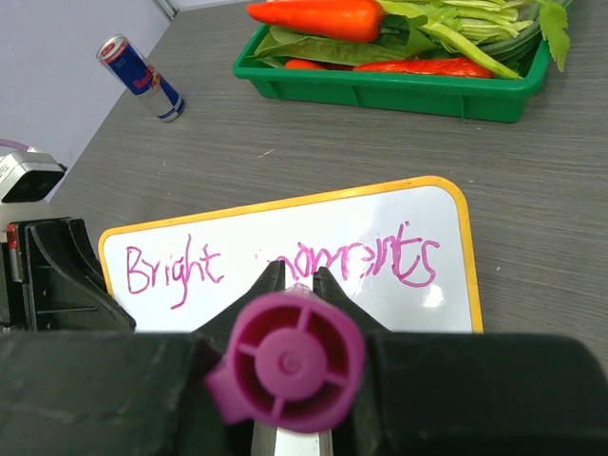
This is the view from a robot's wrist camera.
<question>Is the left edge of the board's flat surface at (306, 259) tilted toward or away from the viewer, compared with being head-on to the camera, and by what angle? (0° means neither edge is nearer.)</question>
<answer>away by 23 degrees</answer>
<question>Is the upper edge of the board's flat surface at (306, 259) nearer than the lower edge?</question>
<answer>yes</answer>
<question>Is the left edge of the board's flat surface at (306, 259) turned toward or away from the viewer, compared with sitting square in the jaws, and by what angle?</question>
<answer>away by 23 degrees</answer>
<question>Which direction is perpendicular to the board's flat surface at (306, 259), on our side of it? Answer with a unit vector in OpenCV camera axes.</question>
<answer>[-0.39, 0.12, -0.91]</answer>
